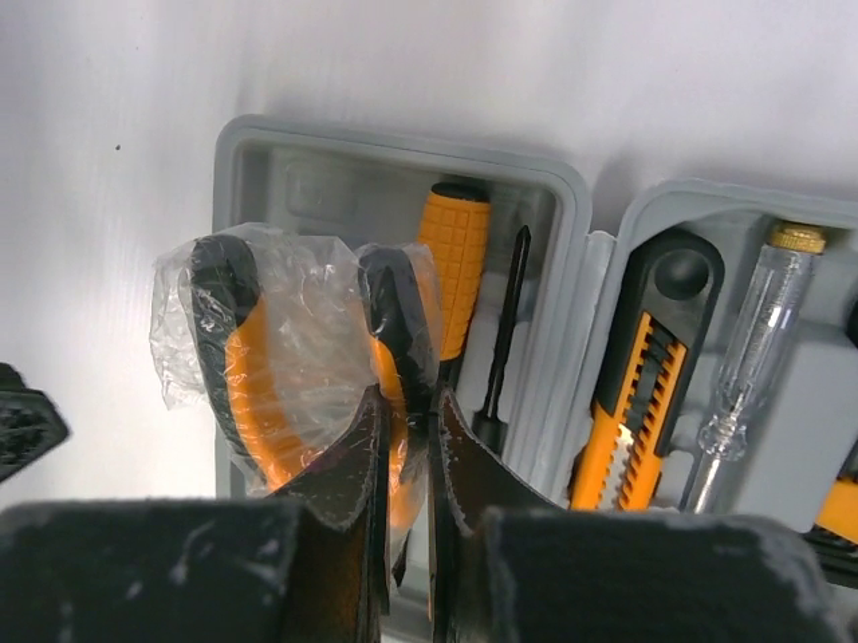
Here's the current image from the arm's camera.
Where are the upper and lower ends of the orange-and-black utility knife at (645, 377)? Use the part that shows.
(686, 231) and (604, 521)
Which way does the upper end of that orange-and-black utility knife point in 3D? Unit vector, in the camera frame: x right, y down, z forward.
[0.12, -0.94, -0.32]
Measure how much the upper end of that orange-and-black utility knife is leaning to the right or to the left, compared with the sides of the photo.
to the right by 16°
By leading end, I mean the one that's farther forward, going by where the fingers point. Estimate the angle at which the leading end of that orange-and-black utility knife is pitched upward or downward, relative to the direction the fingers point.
upward by 59°
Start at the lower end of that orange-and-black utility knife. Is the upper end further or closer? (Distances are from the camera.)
closer
